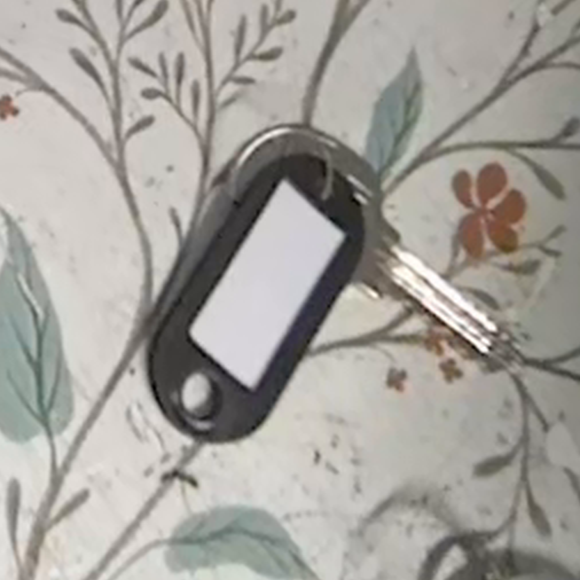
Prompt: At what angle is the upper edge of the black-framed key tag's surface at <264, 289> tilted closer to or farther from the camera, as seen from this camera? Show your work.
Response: Normal (right, down, forward): x=0.49, y=-0.05, z=-0.87
Result: Farther from the camera by 3°.

